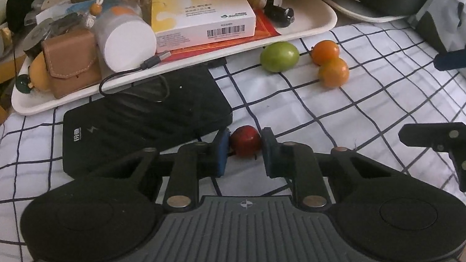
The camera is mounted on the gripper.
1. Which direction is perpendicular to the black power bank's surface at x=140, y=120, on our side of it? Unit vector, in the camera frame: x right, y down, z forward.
(0.05, -0.49, -0.87)
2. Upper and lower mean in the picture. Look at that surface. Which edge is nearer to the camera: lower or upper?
Lower
